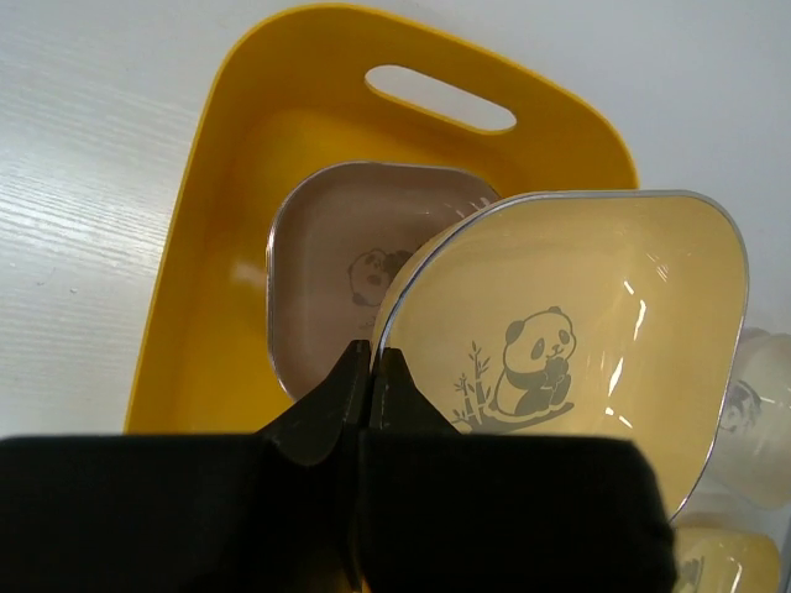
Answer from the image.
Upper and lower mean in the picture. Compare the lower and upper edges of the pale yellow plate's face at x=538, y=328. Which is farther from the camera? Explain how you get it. Normal (right, down, forward): (0.29, 0.24, -0.93)
Result: lower
